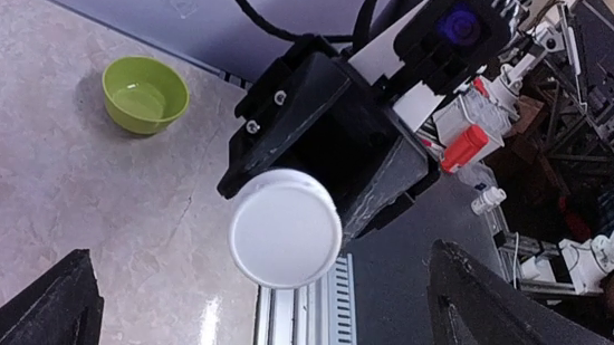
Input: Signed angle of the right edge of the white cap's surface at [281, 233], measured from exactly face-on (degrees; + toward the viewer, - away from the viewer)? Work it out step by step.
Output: Normal (right, down, forward): x=0.07, y=0.08, z=-0.99
Result: 0
